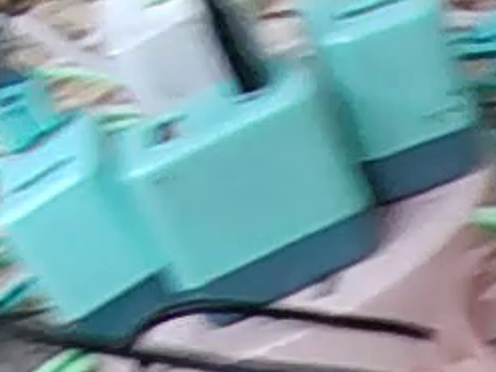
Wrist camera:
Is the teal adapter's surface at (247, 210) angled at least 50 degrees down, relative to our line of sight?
No.
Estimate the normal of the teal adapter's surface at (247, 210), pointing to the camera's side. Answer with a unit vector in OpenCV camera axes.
(0.15, 0.44, -0.88)
